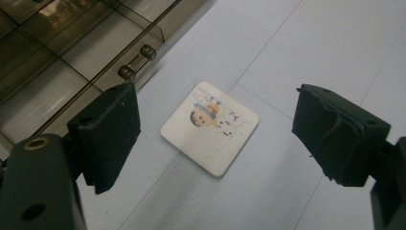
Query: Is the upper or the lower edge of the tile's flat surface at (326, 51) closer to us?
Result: Lower
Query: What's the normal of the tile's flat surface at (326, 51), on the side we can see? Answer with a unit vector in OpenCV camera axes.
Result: x=-0.01, y=-0.35, z=-0.94
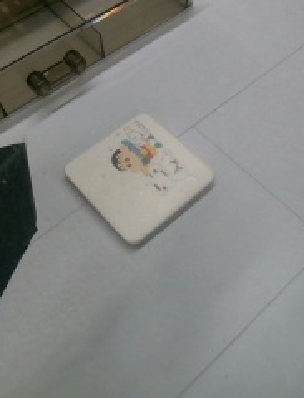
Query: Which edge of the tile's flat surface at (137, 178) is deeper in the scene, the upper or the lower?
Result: Upper
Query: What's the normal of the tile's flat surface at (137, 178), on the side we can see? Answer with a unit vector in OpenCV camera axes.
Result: x=-0.03, y=-0.45, z=-0.89
